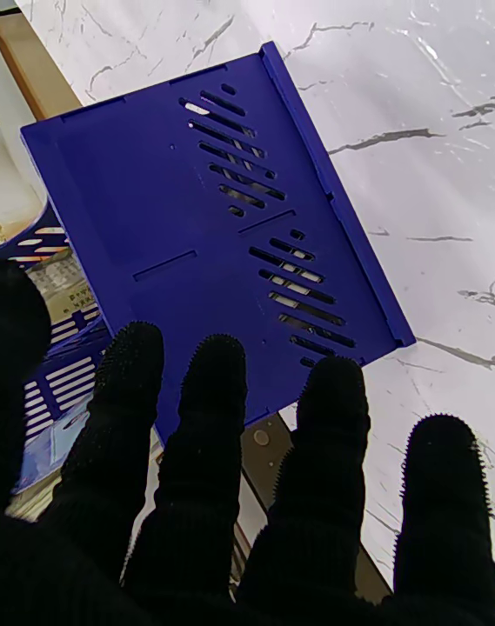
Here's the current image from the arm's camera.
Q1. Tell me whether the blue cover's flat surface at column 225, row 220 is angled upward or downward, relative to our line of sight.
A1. Upward

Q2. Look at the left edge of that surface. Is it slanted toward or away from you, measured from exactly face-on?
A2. Toward me

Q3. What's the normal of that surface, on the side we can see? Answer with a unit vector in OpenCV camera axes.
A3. [0.30, -0.16, -0.94]

